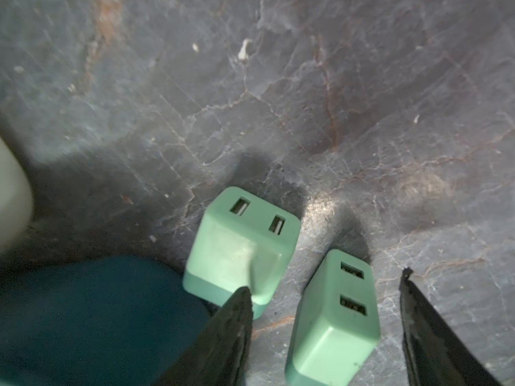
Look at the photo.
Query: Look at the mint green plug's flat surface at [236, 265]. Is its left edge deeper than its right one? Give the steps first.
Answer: Normal (right, down, forward): [-0.33, 0.38, -0.86]
Result: yep
